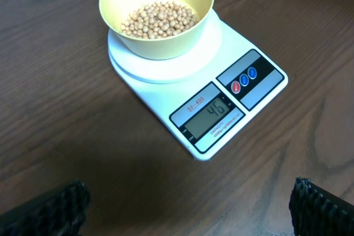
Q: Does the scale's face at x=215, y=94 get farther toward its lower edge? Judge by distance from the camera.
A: no
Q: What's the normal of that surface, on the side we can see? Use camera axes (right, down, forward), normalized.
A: (0.01, -0.33, -0.94)
